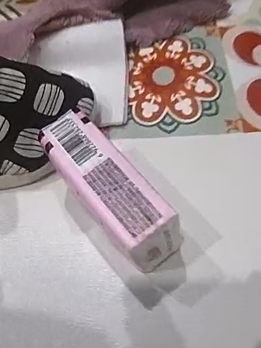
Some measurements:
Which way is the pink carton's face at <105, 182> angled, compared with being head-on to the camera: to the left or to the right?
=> To the left.
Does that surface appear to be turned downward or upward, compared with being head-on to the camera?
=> Upward.
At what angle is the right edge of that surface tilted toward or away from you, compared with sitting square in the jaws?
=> 7 degrees toward me.
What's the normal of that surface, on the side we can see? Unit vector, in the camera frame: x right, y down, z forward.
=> x=-0.11, y=-0.45, z=-0.88
